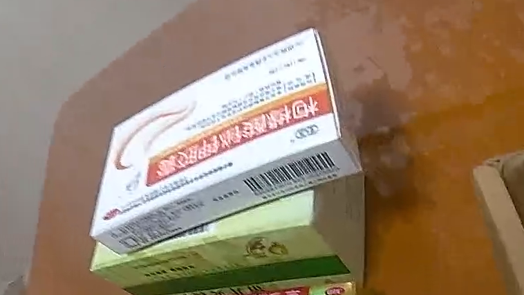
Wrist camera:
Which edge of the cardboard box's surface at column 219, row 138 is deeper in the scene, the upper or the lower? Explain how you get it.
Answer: Normal (right, down, forward): (-0.52, -0.61, -0.60)
Result: the upper edge
